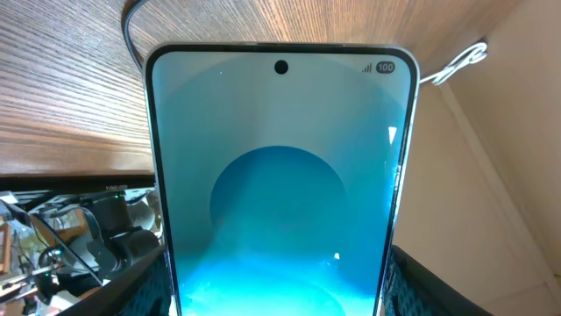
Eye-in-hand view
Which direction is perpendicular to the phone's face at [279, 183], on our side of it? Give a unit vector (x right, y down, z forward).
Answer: [-0.02, 0.30, -0.95]
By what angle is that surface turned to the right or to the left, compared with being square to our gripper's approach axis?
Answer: left by 1 degree
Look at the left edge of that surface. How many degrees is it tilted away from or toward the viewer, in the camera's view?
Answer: away by 1 degree
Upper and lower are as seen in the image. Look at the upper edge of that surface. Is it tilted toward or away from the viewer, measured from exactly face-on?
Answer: toward
